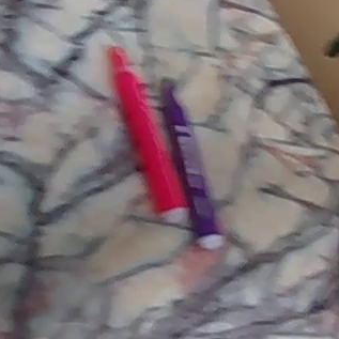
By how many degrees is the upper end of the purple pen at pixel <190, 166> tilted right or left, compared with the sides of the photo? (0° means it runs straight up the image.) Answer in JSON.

{"direction": "left", "degrees": 16}

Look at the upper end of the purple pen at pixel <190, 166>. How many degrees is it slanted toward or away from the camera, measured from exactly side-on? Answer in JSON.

{"direction": "away", "degrees": 19}

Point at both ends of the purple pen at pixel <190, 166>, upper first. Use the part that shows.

<167, 85> and <213, 249>

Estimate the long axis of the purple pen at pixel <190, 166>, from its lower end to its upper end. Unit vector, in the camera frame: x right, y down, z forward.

x=-0.25, y=-0.91, z=0.32

